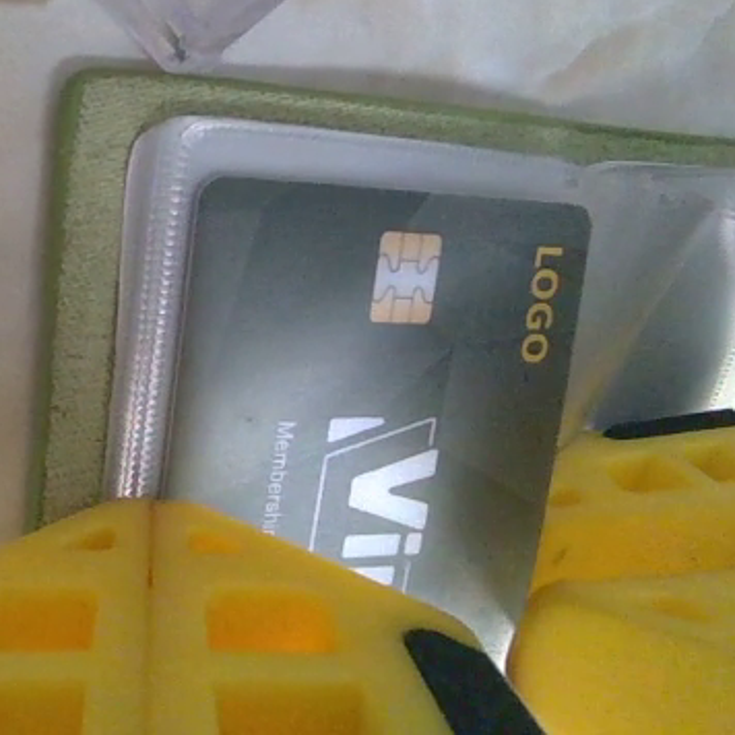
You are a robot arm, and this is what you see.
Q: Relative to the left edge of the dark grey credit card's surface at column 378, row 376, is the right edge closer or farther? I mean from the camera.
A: Farther
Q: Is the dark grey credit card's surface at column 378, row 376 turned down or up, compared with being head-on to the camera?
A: Down
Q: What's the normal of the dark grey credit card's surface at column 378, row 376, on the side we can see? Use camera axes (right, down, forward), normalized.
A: [0.58, 0.29, -0.76]
